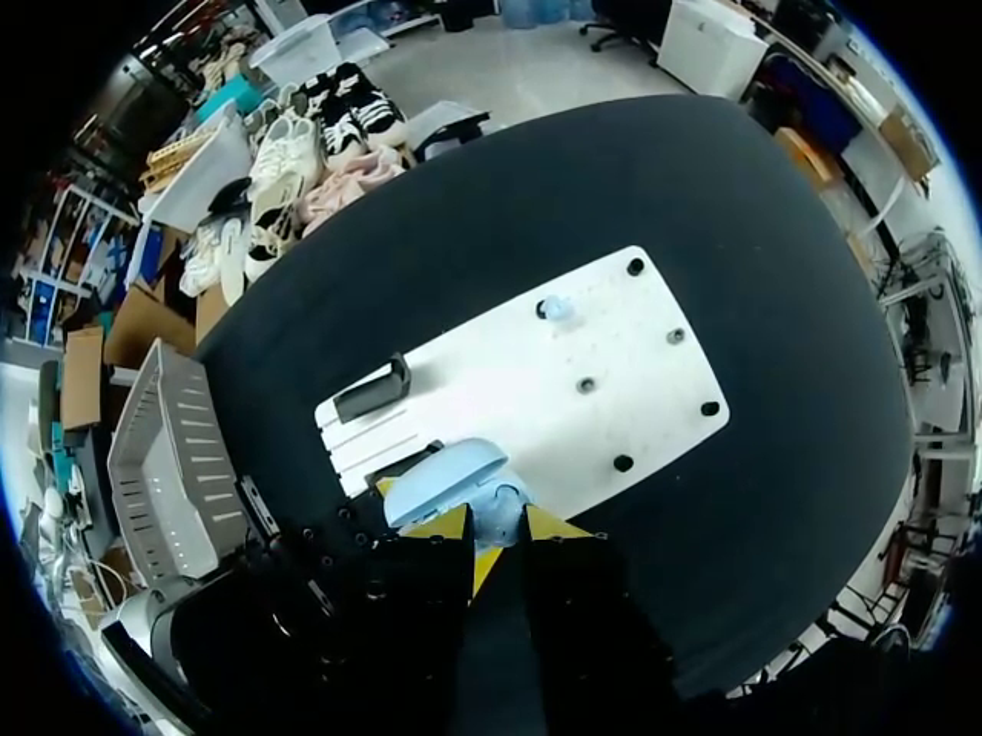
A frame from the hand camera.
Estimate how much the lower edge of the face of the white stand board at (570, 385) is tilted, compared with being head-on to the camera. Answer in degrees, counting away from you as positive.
-6
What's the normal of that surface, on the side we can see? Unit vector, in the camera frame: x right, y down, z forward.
x=-0.12, y=-0.15, z=-0.98
